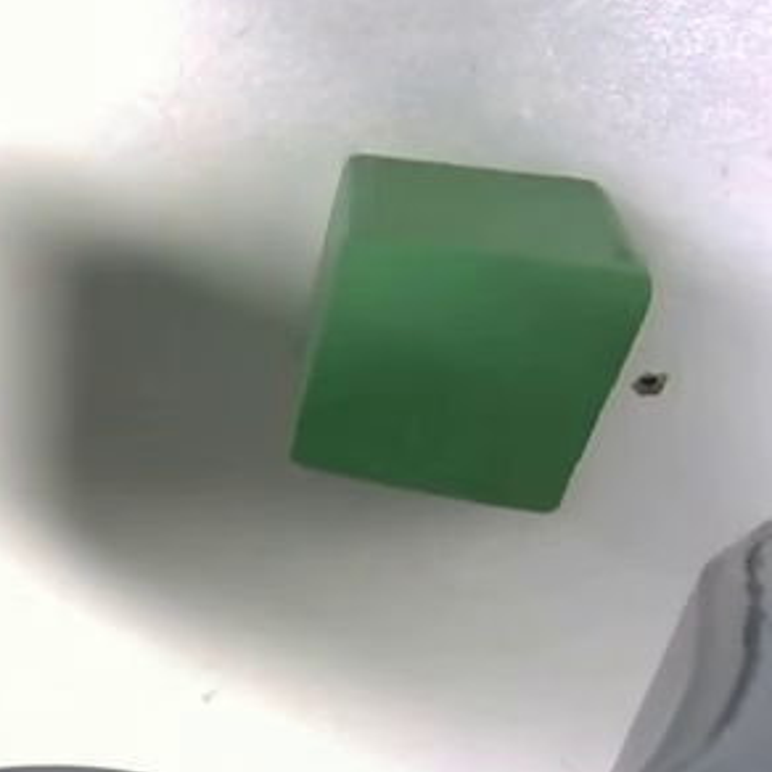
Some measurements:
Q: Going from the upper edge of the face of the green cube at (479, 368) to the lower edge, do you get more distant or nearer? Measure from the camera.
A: more distant
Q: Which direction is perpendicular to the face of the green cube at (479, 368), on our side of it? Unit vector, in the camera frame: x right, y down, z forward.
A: [0.01, 0.46, -0.89]
